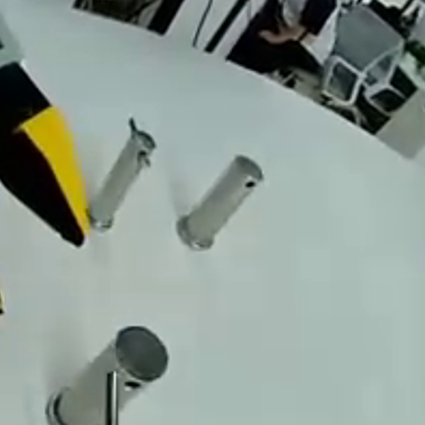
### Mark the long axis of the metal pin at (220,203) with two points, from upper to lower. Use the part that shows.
(254,161) and (186,244)

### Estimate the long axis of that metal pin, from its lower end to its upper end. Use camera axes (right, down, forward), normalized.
(0.54, -0.65, -0.53)

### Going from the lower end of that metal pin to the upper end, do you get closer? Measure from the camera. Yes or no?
yes

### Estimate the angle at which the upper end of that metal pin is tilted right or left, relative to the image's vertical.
right by 39 degrees

